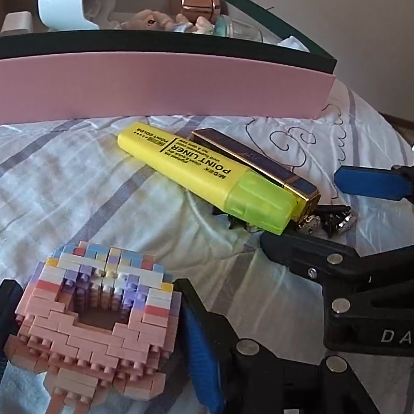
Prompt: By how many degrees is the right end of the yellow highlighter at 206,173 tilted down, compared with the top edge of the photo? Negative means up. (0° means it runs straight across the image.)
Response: 29

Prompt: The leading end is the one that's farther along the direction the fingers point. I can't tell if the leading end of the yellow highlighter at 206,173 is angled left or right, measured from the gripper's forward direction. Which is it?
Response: left

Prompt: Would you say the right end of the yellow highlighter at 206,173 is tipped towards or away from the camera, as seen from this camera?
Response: towards the camera

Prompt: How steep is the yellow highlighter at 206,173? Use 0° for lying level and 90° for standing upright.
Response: 10 deg

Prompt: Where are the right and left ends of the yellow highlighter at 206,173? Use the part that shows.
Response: 289,222 and 121,128

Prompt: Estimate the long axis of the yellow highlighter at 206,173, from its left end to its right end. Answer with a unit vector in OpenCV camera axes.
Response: (0.80, 0.49, -0.35)

